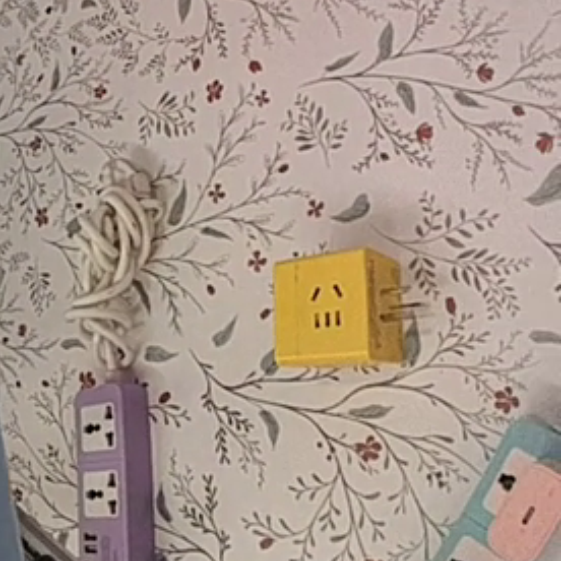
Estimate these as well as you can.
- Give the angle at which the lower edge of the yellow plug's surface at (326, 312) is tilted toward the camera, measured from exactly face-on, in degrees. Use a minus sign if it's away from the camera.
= 7
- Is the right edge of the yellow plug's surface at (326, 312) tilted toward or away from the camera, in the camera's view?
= toward
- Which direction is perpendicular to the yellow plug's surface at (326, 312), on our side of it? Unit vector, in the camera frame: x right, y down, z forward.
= [-0.48, -0.14, -0.86]
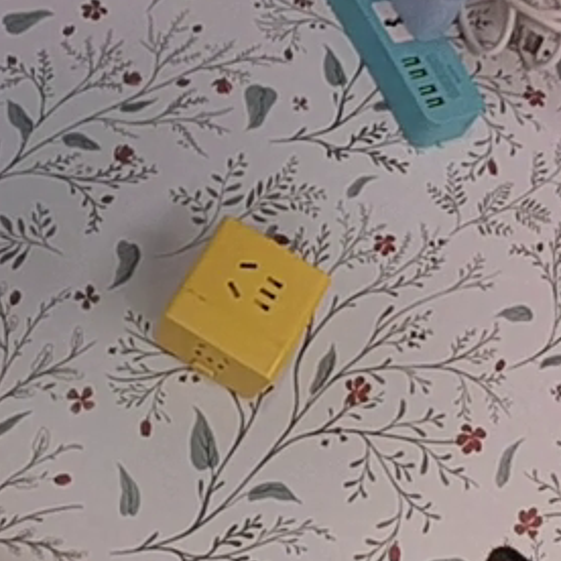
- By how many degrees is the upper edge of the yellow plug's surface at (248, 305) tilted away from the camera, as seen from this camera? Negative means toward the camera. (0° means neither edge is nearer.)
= 16
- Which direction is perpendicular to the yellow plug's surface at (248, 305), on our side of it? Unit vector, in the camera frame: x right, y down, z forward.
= [0.22, -0.31, -0.93]
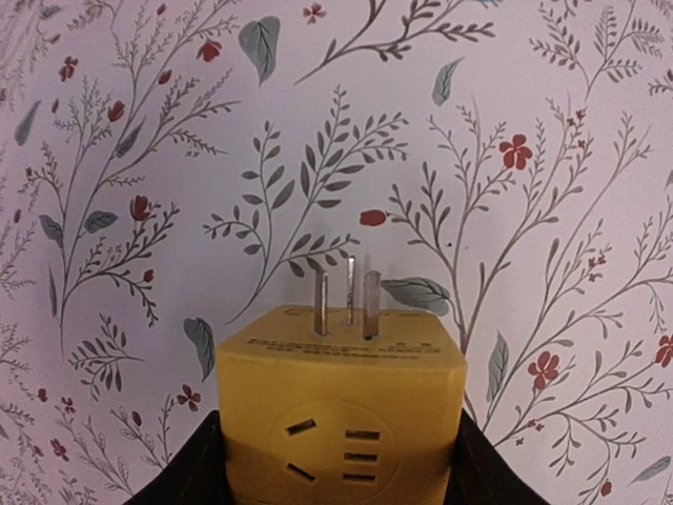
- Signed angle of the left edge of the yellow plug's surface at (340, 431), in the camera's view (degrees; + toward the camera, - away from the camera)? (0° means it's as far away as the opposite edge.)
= -6
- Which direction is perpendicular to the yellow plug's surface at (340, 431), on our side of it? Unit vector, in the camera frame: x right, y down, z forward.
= [-0.10, 0.05, -0.99]
